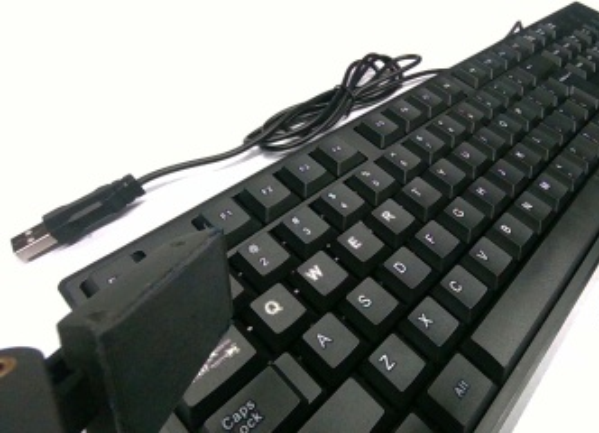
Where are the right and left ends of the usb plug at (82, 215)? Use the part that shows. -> (138, 183) and (15, 253)
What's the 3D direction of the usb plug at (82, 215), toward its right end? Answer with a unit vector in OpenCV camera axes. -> [0.75, -0.59, 0.32]
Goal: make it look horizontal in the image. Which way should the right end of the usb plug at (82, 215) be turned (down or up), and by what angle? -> Turn it down by 30 deg.
